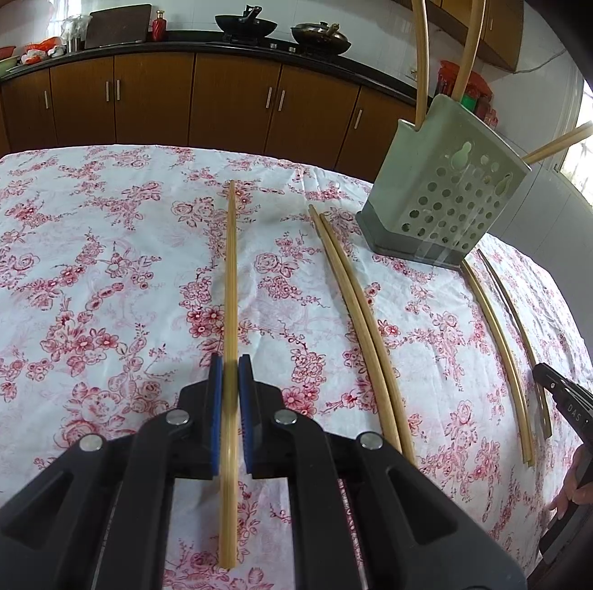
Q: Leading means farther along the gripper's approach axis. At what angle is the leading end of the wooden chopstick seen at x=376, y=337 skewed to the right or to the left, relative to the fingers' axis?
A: 5 degrees to the left
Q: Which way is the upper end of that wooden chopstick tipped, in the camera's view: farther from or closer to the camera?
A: Farther from the camera
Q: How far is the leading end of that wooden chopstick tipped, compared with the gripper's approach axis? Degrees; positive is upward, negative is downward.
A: 36
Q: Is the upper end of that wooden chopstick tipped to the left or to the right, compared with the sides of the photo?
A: To the left
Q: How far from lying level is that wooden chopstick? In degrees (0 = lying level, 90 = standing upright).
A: 0 degrees
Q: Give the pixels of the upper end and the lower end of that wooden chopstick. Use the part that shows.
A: x=321, y=214 and x=411, y=466
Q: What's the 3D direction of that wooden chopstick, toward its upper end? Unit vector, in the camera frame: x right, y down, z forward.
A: x=-0.21, y=-0.78, z=0.59
